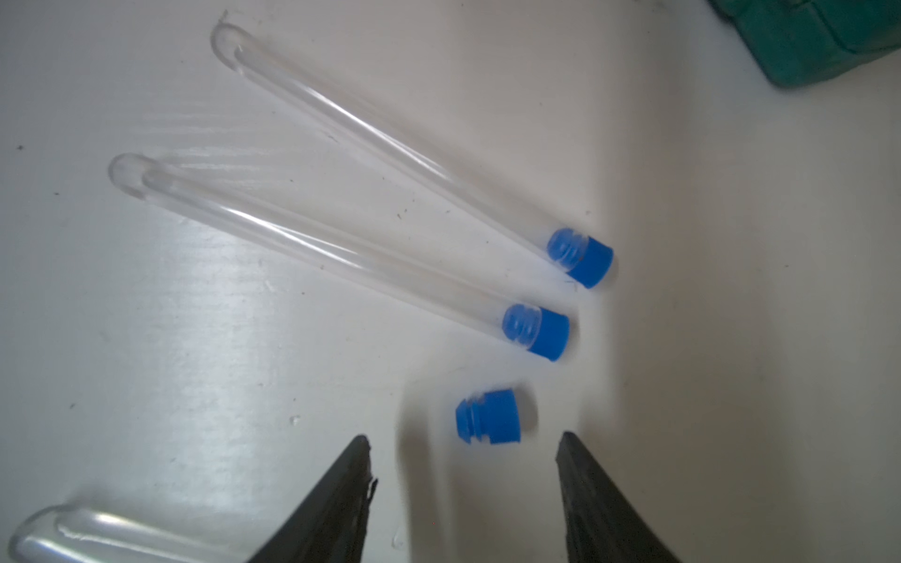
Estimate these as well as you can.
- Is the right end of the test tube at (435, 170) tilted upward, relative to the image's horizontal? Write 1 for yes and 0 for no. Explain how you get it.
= Ends: right (606, 273); left (212, 33)
Result: 0
